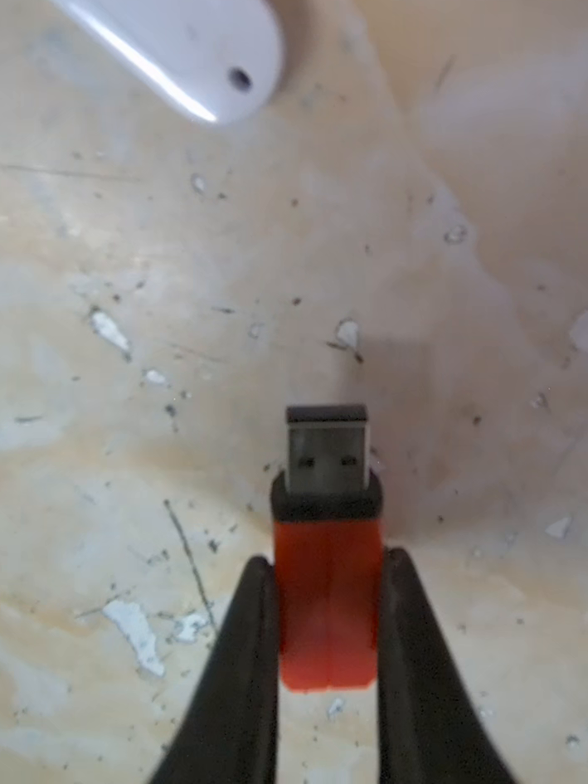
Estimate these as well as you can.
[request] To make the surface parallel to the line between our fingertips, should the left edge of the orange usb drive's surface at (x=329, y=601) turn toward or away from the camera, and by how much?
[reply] Turn it away from the camera by 2 degrees.
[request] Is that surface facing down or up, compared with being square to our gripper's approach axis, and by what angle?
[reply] Up by 6 degrees.
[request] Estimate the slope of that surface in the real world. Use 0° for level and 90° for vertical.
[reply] 4 degrees.
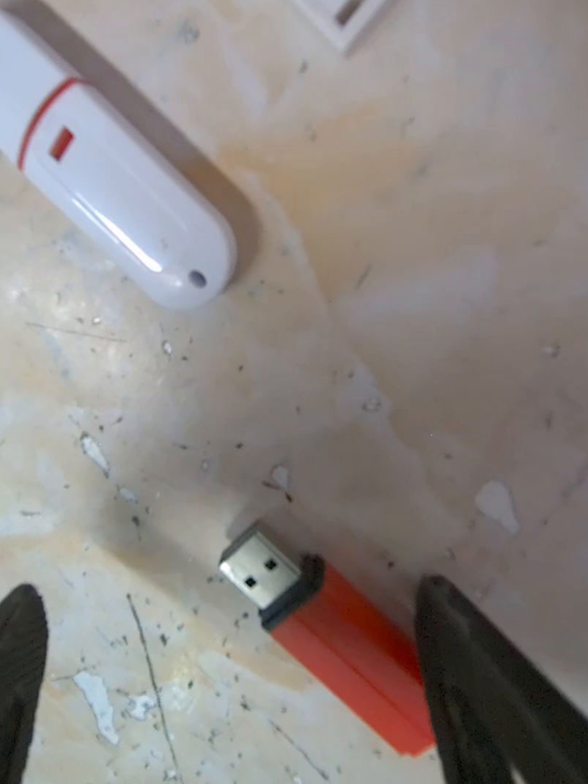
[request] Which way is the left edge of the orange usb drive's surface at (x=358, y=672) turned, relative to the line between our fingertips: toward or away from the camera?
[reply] Away.
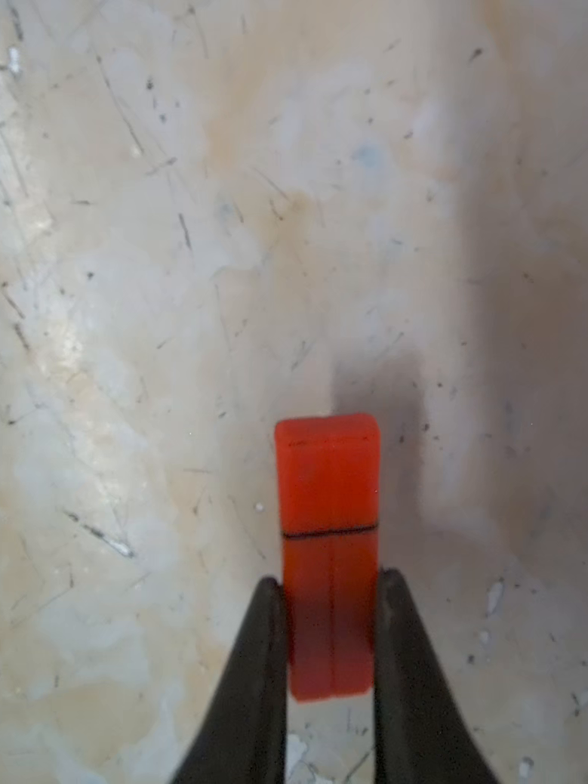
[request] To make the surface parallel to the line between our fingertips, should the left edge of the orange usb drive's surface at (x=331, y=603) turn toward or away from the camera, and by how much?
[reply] Turn it away from the camera by 8 degrees.
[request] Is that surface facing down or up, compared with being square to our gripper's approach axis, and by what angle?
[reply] Up by 11 degrees.
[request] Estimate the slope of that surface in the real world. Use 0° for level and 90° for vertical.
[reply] 5 degrees.
